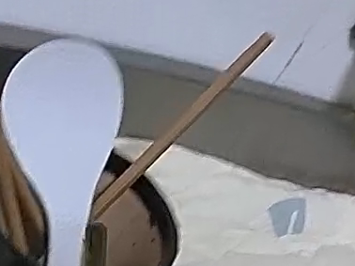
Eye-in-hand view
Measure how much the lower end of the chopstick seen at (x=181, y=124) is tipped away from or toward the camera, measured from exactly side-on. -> Toward the camera by 14 deg
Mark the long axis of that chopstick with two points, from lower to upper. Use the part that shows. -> (x=90, y=215) and (x=271, y=34)
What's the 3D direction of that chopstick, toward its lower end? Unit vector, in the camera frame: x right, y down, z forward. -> [-0.69, 0.69, -0.22]
